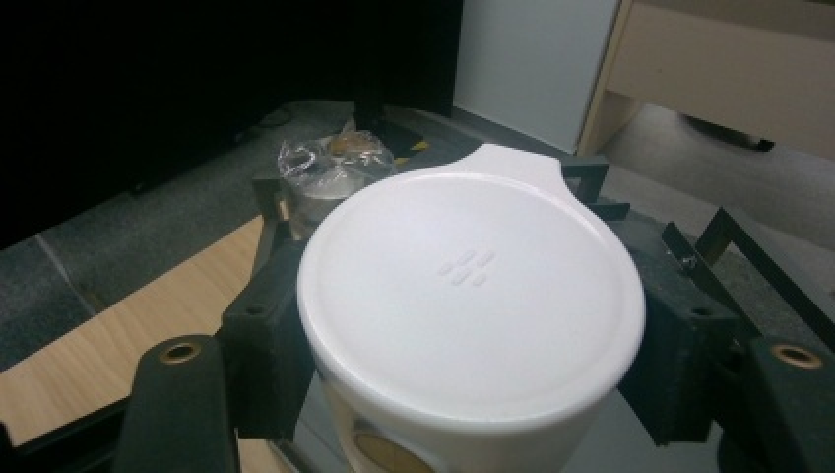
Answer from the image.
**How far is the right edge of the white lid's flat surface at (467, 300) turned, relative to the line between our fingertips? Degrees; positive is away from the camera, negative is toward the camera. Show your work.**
Normal (right, down, forward): (0.01, -0.69, -0.73)
Line between the fingertips: (1.00, 0.01, 0.01)
Result: 0

